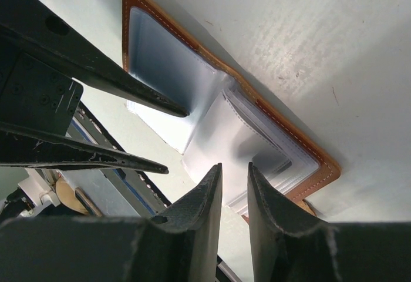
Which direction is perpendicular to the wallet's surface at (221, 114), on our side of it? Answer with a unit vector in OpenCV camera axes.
(-0.67, 0.46, -0.58)
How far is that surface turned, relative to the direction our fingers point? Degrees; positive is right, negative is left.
-37
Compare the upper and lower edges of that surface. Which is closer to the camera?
the upper edge
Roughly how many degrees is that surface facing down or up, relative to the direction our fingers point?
up by 16 deg
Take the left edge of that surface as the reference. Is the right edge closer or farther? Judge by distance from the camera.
closer
